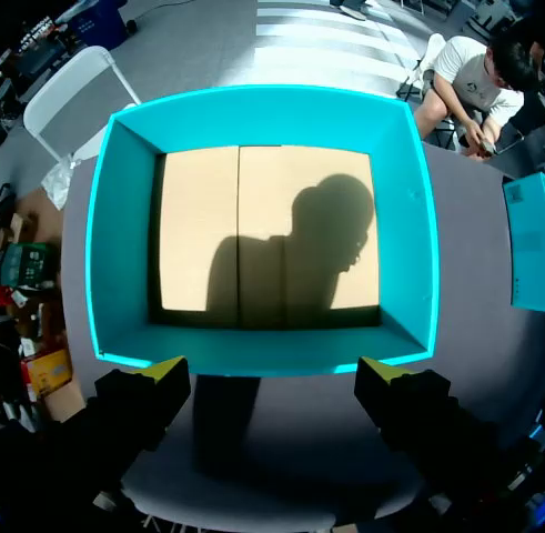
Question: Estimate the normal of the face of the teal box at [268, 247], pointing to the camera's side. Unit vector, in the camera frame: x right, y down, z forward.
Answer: (0.01, -0.02, -1.00)

